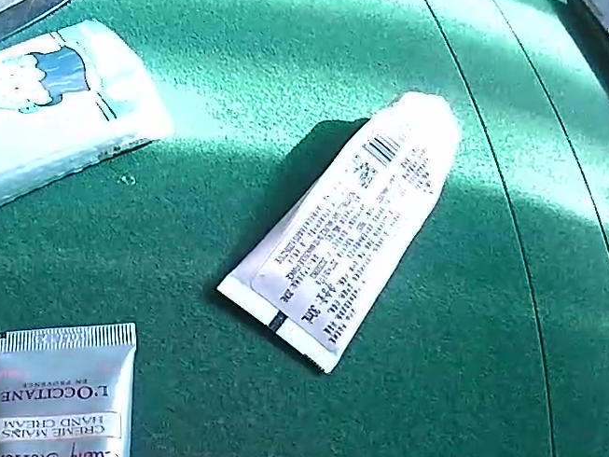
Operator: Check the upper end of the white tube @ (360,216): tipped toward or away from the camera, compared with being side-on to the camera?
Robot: Away
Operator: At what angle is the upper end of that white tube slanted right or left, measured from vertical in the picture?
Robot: 35° right
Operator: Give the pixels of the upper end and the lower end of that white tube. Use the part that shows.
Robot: (440,96) and (273,335)
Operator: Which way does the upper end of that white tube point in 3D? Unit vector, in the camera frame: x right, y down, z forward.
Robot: x=0.56, y=-0.72, z=0.42
